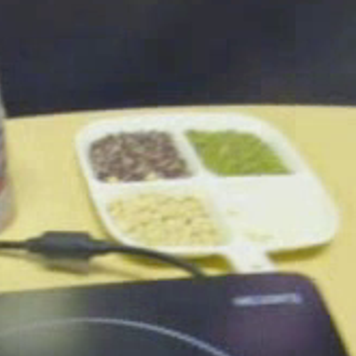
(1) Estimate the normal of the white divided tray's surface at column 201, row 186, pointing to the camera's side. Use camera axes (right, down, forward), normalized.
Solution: (-0.01, -0.80, -0.60)
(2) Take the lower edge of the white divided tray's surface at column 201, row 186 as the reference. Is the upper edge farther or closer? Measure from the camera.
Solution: Farther.
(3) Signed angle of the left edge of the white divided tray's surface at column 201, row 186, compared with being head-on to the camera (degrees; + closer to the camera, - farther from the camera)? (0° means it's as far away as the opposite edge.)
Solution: 2
